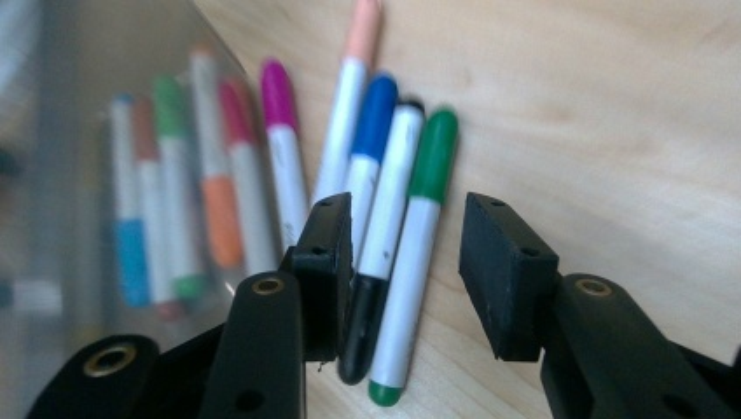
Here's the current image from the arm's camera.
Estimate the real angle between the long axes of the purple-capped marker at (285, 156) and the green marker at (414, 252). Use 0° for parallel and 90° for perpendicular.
25°
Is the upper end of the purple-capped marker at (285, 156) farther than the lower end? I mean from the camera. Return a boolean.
true
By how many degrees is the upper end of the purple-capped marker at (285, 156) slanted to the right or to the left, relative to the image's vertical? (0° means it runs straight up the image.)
7° left
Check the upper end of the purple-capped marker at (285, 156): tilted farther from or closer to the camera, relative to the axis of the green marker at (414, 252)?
farther
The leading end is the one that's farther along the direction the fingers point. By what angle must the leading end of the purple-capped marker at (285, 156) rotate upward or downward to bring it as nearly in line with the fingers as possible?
turn it 56° down
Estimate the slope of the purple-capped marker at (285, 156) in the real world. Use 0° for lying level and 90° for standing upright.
0°
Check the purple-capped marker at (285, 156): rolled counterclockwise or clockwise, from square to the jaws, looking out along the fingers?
CCW
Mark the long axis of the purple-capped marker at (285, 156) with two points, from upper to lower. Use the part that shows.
(273, 58) and (297, 248)
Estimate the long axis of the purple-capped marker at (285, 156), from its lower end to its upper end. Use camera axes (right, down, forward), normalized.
x=-0.18, y=-0.94, z=0.28
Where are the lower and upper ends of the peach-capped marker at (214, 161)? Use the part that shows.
(227, 267) and (199, 46)
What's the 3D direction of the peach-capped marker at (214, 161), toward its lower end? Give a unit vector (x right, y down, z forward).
x=0.23, y=0.93, z=-0.29
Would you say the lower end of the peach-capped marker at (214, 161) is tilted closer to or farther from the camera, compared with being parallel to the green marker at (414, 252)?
closer
